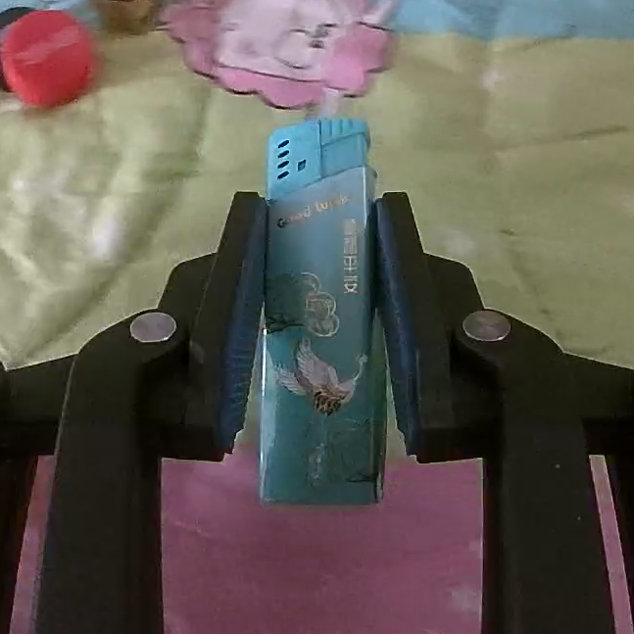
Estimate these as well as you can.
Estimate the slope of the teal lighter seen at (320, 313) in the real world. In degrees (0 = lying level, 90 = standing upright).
6°
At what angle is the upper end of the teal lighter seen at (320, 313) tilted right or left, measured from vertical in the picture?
1° right
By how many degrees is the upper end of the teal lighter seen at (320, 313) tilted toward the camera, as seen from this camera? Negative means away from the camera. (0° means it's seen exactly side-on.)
-11
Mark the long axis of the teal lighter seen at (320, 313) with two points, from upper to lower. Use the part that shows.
(323, 117) and (318, 506)
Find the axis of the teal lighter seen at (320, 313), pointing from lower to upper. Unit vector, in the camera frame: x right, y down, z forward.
x=0.02, y=-0.99, z=0.17
